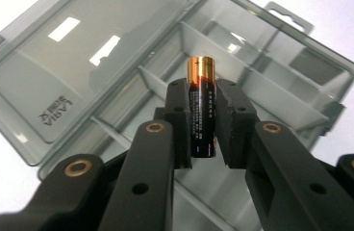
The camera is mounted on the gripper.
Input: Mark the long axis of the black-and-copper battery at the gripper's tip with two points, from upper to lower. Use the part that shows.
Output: (201, 56) and (204, 157)
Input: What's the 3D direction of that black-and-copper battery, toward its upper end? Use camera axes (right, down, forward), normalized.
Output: [-0.02, -1.00, 0.08]
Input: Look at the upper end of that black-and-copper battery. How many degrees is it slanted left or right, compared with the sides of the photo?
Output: 2 degrees left
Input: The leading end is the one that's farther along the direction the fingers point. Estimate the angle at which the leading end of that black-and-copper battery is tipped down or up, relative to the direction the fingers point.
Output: 68 degrees up
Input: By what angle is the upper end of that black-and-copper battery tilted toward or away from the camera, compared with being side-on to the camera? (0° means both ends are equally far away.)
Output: 7 degrees away
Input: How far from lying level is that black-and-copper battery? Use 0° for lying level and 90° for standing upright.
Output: 11 degrees
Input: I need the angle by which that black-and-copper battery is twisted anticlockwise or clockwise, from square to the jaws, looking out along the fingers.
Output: 1 degree anticlockwise
